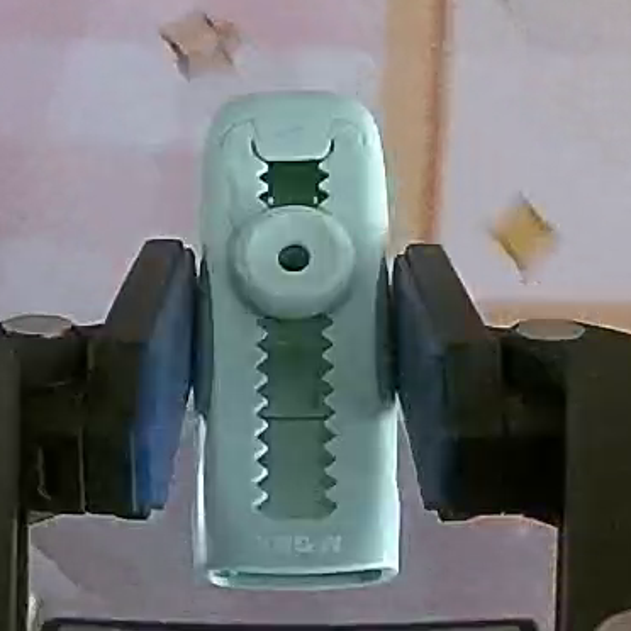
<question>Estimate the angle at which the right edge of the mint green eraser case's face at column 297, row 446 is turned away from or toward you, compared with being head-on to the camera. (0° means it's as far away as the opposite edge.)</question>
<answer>1° toward</answer>
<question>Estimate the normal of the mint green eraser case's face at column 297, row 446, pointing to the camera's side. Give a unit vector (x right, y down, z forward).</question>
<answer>(0.00, -0.10, -0.99)</answer>
